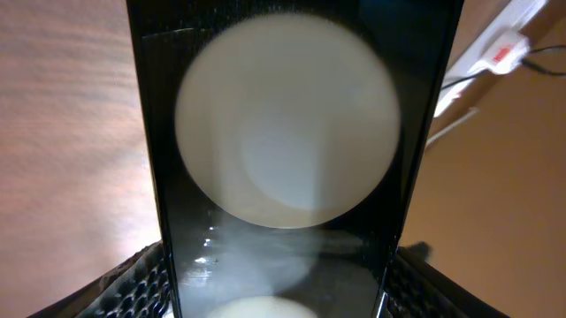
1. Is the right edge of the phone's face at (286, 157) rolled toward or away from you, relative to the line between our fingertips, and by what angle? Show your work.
Normal (right, down, forward): x=-0.01, y=0.43, z=-0.90
Line between the fingertips: x=1.00, y=0.01, z=0.00
Result: 0 deg
